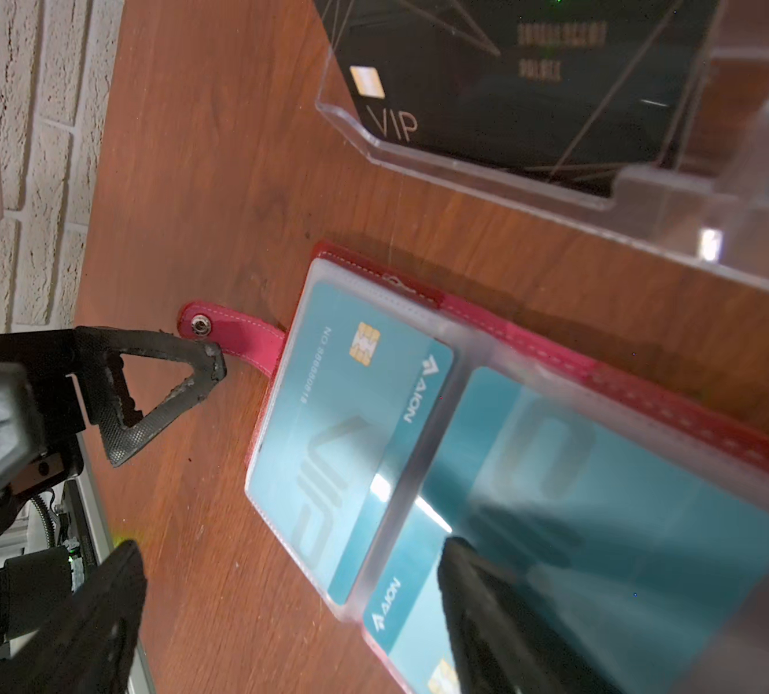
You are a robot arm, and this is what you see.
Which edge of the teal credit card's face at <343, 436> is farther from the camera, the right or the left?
the left edge
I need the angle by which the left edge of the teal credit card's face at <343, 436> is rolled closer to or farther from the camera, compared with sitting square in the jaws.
50° farther from the camera
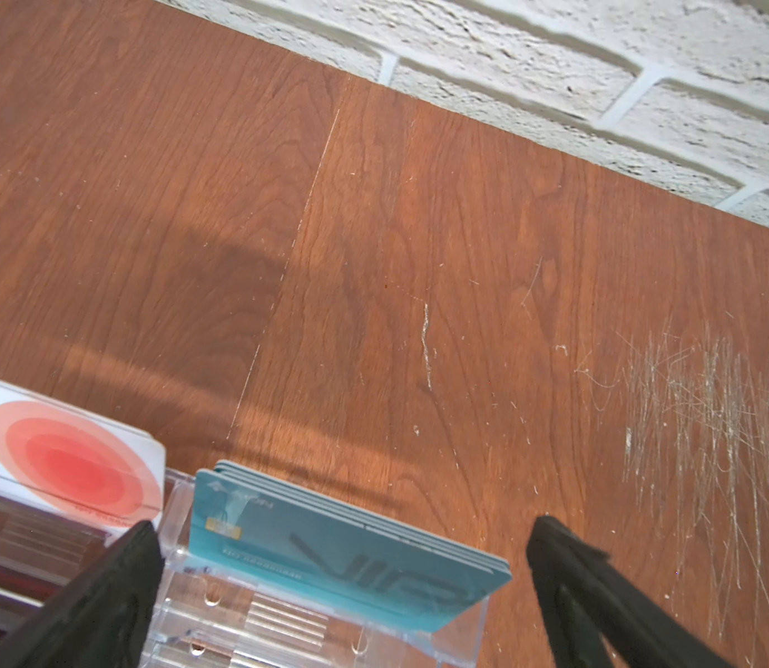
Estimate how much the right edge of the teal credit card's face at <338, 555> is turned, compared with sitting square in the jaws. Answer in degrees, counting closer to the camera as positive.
9
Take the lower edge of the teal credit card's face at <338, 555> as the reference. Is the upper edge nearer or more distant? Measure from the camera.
nearer
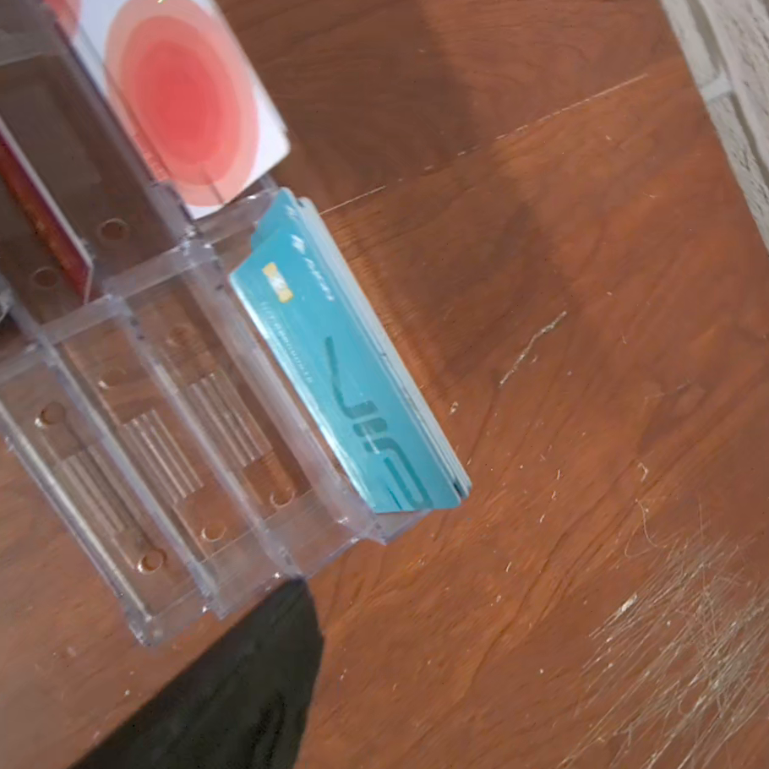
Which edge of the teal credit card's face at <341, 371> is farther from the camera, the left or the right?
the left edge
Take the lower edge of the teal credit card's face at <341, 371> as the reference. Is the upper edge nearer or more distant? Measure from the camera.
nearer
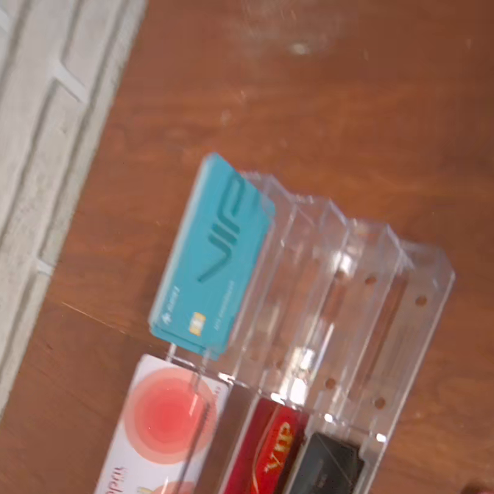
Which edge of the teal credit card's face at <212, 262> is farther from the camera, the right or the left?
the right edge
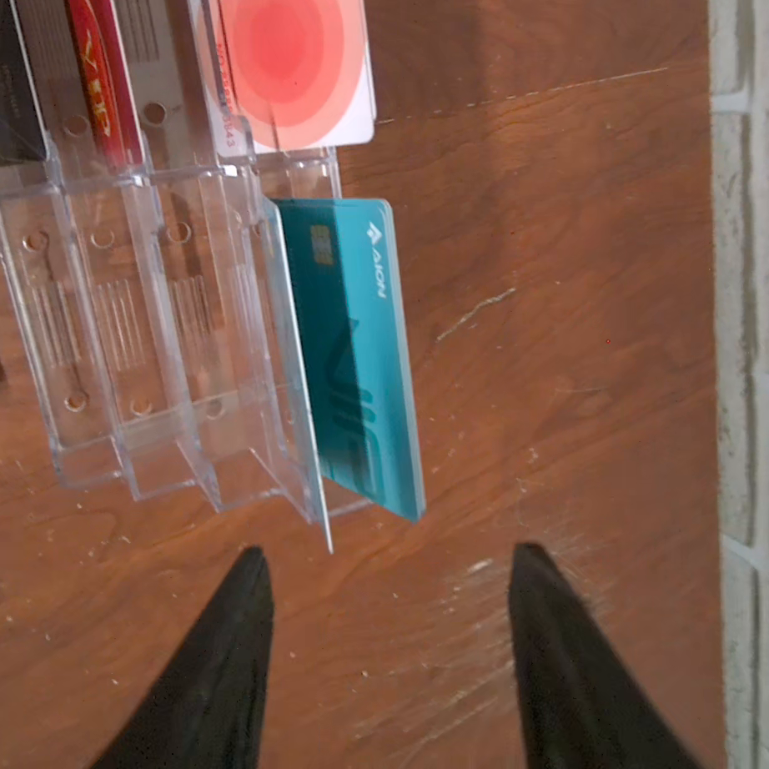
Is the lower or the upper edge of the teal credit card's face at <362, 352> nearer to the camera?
the upper edge
